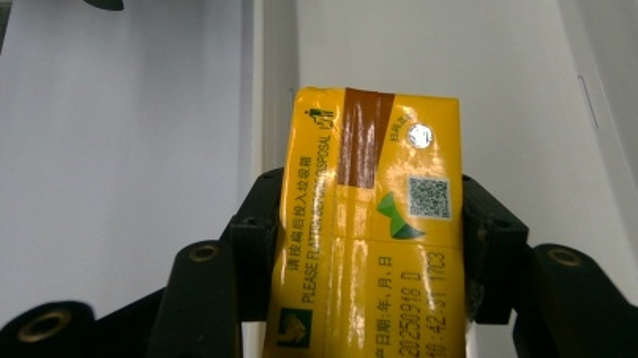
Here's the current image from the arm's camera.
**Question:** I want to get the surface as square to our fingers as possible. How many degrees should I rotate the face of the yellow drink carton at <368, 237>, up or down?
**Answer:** Turn it 36 degrees down.

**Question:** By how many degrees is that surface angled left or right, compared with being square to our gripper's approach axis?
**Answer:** 1 degree left.

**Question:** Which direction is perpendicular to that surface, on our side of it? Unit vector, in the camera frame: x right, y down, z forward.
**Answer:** (-0.03, -0.28, -0.96)

